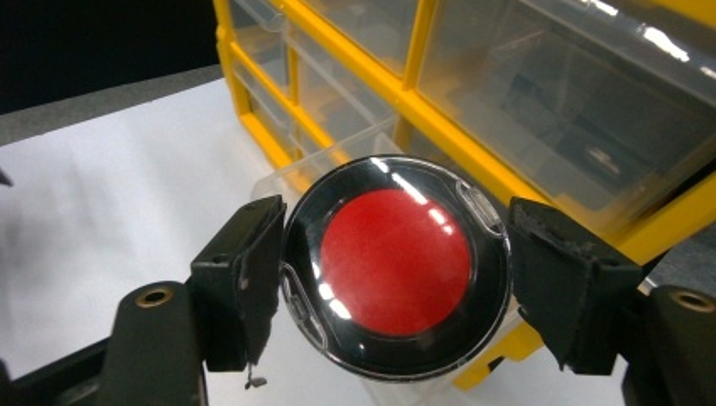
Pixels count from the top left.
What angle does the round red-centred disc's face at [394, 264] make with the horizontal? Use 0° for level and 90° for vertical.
16°.
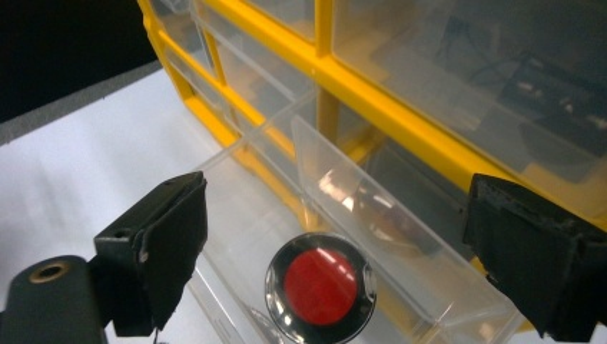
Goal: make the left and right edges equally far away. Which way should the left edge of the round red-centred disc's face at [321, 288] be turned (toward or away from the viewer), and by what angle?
Turn it 3° toward the viewer.
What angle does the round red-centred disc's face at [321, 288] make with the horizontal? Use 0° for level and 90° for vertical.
4°.
